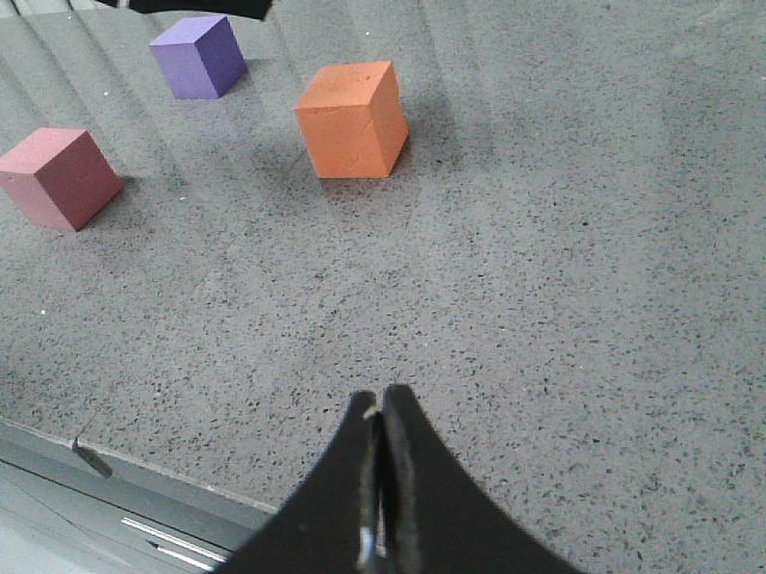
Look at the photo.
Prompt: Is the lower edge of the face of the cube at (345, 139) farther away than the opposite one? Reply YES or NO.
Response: YES

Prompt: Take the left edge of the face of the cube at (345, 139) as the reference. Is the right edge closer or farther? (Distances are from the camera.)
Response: Closer

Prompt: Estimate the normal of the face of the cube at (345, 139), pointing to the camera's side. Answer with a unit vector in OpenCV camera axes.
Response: x=-0.28, y=0.72, z=-0.63

